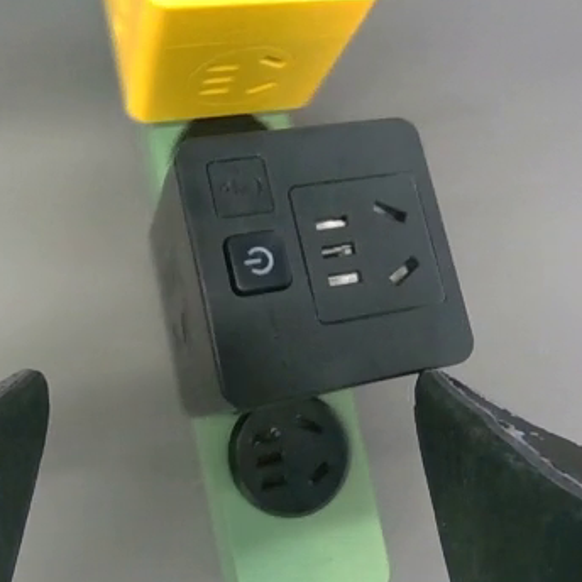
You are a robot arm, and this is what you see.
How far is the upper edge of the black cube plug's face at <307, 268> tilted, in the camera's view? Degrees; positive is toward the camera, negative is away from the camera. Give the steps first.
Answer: Normal (right, down, forward): [0.26, -0.20, -0.94]
Result: -14
